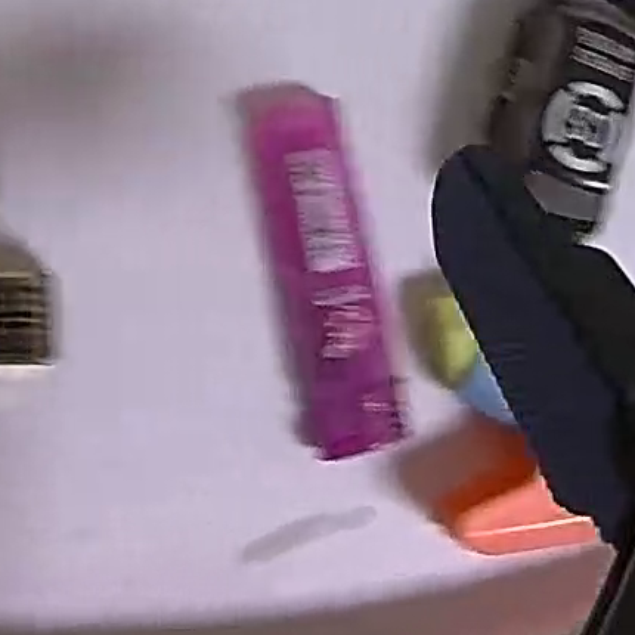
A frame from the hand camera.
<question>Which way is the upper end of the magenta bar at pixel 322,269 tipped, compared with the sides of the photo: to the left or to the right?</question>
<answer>left</answer>
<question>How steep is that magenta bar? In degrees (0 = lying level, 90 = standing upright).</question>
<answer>1 degree</answer>
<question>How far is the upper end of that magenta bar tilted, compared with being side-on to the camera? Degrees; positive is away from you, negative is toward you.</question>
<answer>0</answer>
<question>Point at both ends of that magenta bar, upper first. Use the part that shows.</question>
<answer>284,79 and 356,457</answer>
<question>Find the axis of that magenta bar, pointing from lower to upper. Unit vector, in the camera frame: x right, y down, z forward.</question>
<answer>x=-0.19, y=-0.98, z=-0.06</answer>
